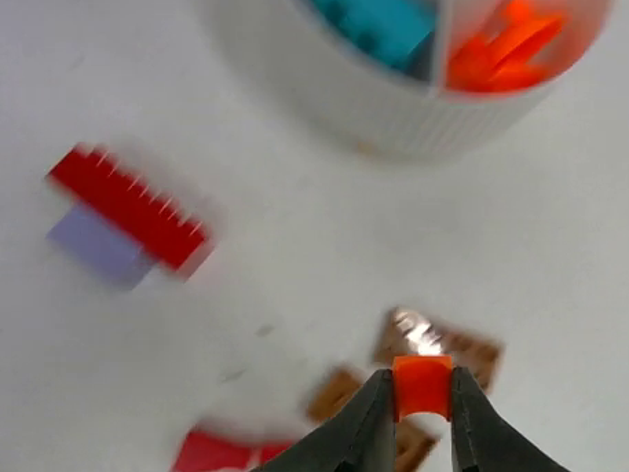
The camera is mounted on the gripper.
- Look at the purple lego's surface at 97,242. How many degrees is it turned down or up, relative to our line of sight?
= Up by 10 deg
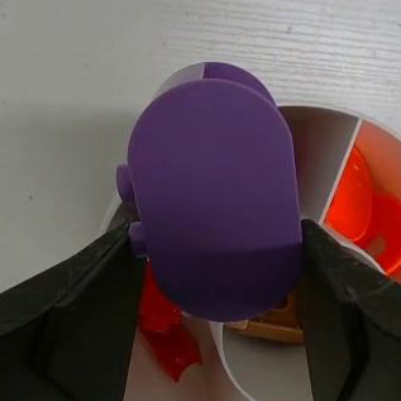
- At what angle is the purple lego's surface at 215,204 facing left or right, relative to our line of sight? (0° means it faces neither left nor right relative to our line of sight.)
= Left by 1 deg
